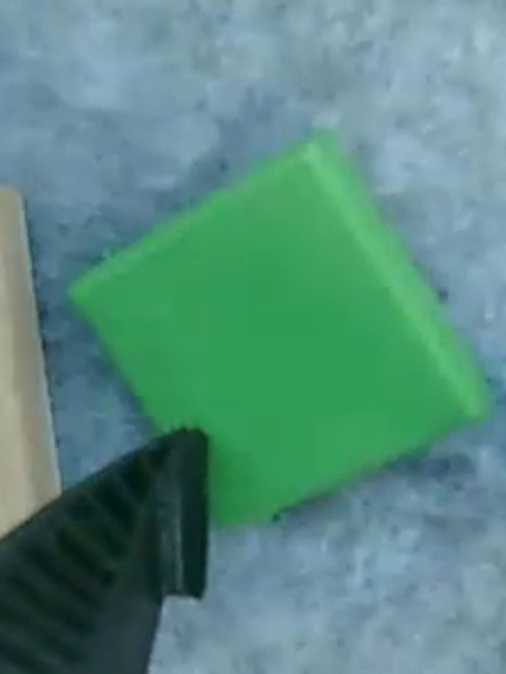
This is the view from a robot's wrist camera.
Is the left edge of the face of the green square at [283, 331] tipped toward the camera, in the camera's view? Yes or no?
no
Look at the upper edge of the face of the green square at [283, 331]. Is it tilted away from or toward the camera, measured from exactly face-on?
toward the camera
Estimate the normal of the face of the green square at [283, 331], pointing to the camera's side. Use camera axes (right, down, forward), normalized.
(-0.27, 0.32, -0.91)
